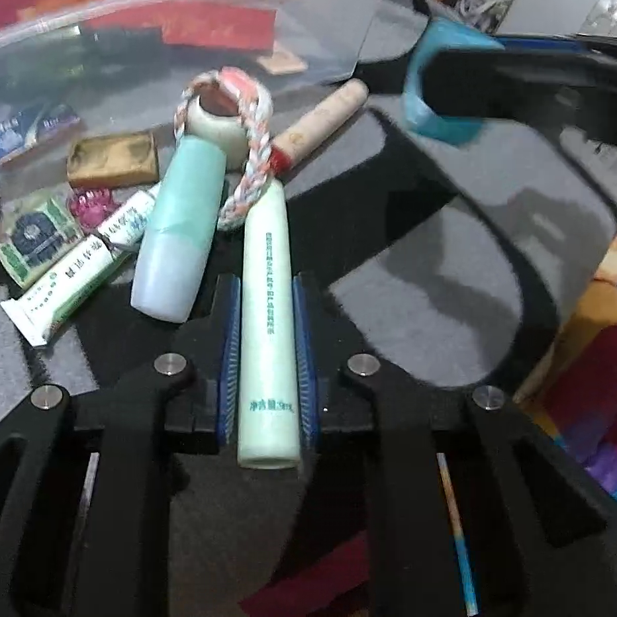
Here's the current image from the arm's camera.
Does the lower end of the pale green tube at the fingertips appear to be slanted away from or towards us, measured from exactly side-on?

Towards us.

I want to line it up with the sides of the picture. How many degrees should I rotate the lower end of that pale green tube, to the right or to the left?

Turn it to the left by 2 degrees.

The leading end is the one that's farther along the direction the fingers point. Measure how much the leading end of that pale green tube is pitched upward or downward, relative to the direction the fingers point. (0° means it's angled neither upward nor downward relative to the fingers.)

Upward by 20 degrees.

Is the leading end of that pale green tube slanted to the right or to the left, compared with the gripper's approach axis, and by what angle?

To the left by 1 degree.

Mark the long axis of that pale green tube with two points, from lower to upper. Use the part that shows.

<271, 469> and <264, 180>

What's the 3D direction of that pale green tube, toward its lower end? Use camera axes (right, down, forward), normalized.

x=0.09, y=0.80, z=-0.60

